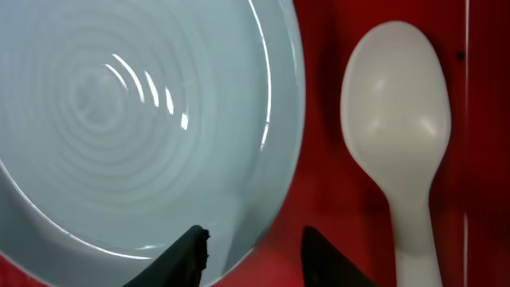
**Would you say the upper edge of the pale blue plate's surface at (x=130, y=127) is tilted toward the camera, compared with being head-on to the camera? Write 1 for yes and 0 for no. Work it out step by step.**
Normal (right, down, forward): (-0.24, 0.21, -0.95)
Result: 1

